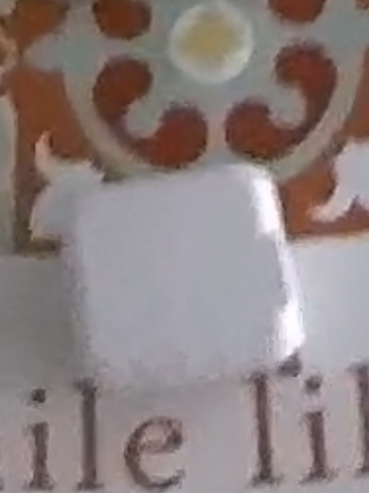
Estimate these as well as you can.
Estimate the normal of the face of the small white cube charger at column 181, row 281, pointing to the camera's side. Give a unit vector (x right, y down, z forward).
x=-0.10, y=-0.18, z=-0.98

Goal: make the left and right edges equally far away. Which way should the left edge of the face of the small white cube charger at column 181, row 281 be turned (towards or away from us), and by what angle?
turn it towards us by 6 degrees

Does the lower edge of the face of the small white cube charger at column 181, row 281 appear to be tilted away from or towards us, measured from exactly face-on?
towards us

